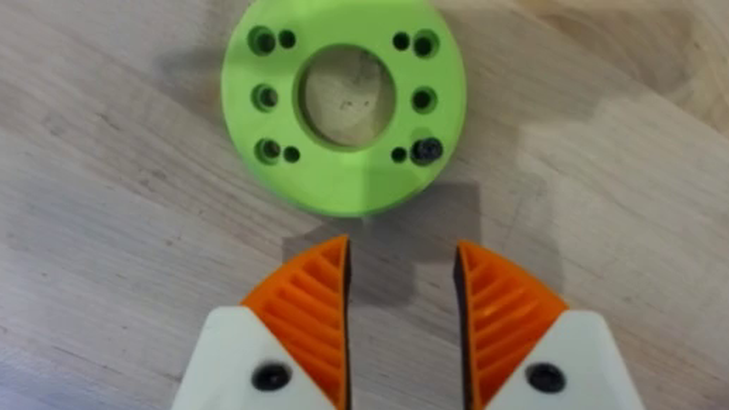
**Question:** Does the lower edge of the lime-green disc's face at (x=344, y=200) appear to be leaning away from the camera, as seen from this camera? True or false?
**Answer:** true

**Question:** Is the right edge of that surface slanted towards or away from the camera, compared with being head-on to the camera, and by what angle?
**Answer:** 2 deg towards

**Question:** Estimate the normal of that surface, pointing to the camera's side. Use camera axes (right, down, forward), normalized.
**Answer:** x=0.00, y=0.25, z=-0.97

